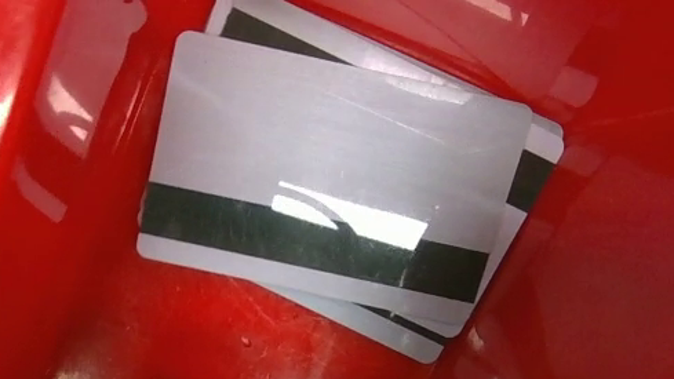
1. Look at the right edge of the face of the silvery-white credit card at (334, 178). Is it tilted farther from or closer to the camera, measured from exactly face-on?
farther from the camera
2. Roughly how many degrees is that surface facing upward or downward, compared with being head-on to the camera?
2° upward
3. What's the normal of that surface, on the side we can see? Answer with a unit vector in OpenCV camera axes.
(0.19, -0.01, -0.98)
